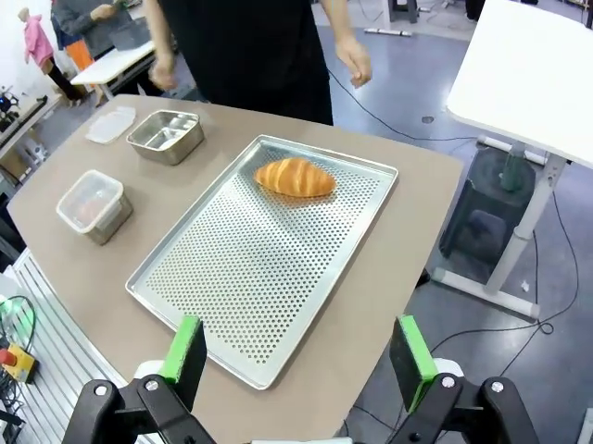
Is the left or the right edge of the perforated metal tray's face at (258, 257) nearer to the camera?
right
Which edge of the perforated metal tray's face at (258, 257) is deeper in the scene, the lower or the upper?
upper
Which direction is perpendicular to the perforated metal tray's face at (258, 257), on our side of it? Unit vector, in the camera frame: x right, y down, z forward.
(-0.20, -0.61, -0.77)
